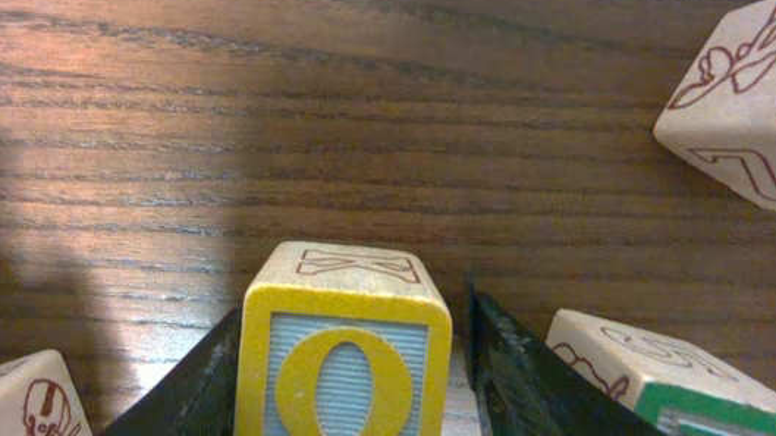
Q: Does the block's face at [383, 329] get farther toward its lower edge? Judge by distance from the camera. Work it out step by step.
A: Normal (right, down, forward): (0.09, 0.17, -0.98)
Result: Yes
